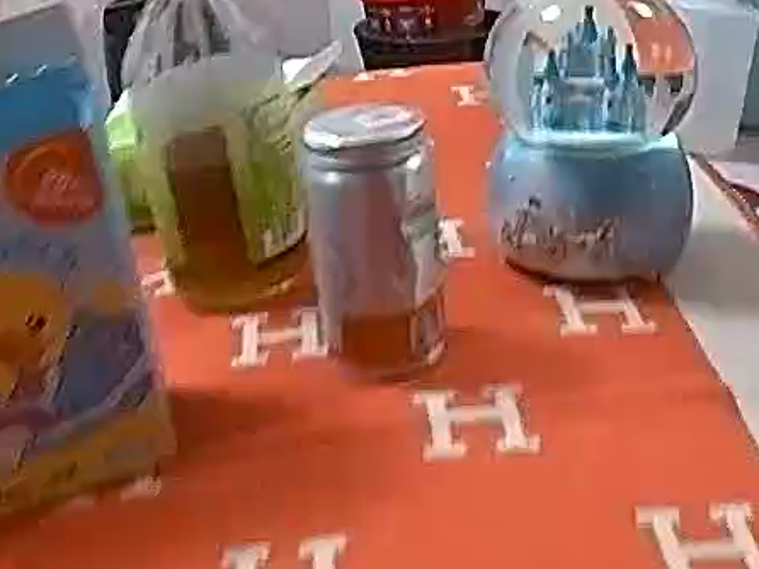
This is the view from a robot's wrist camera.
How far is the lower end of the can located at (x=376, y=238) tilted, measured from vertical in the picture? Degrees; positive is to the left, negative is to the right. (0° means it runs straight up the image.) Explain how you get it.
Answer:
Ends: lower (x=390, y=374); upper (x=363, y=103)
Result: -6
